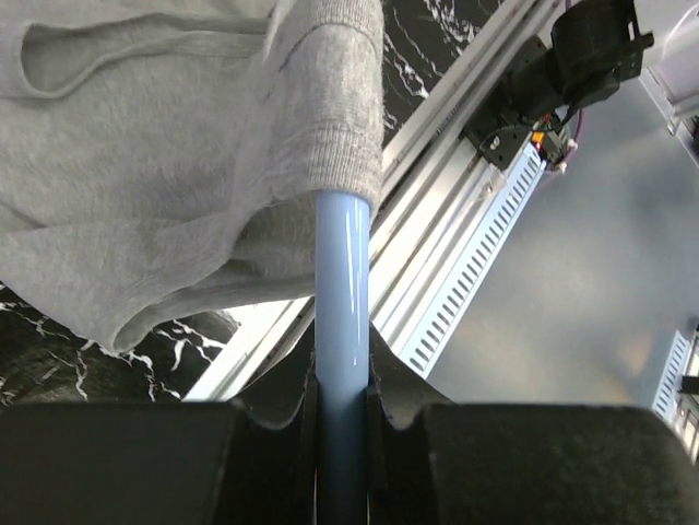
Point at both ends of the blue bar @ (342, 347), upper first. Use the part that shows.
(341, 192) and (343, 524)

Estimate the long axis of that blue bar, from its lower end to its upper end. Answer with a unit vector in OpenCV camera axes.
(-0.01, -1.00, 0.10)

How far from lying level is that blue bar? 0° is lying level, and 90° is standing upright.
2 degrees

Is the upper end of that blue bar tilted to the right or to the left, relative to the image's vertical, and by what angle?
0 degrees

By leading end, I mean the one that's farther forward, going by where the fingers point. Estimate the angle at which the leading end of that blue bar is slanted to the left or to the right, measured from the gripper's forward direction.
left by 1 degree

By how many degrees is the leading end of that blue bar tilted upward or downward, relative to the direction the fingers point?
up by 35 degrees

